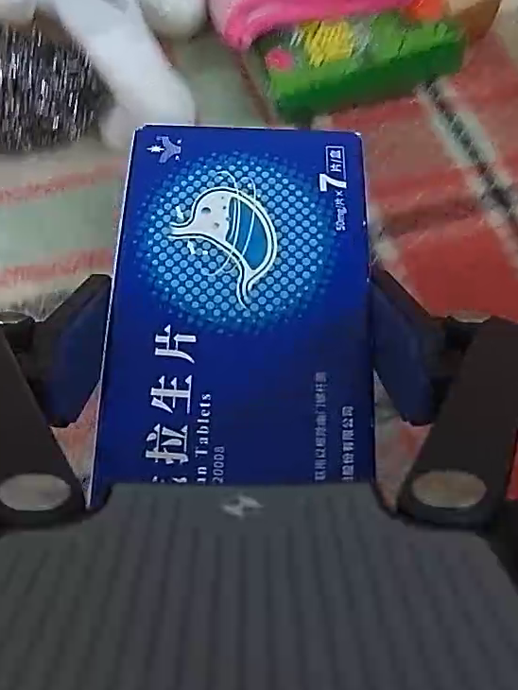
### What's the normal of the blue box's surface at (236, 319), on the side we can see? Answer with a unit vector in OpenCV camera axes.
[0.06, -0.29, -0.96]

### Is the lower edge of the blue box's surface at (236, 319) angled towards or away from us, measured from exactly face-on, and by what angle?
19 degrees towards.

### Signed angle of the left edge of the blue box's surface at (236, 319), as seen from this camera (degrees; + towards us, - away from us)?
2

